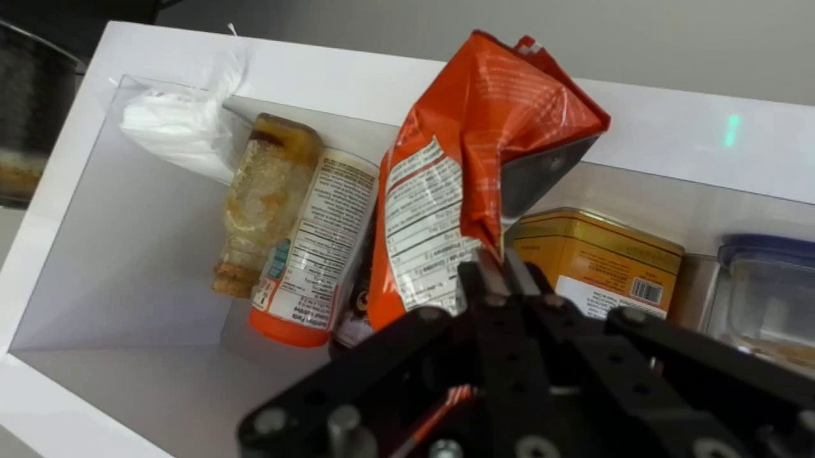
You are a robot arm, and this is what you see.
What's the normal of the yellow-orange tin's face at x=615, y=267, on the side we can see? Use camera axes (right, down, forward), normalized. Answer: [0.11, -0.08, -0.99]
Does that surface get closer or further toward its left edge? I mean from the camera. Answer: Closer
